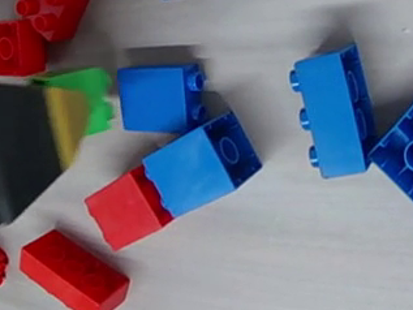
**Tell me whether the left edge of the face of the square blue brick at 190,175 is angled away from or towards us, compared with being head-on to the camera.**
Away

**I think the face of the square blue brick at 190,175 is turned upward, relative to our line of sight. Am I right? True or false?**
False

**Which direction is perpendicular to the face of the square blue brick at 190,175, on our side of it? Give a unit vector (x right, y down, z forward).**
x=-0.47, y=0.28, z=-0.84

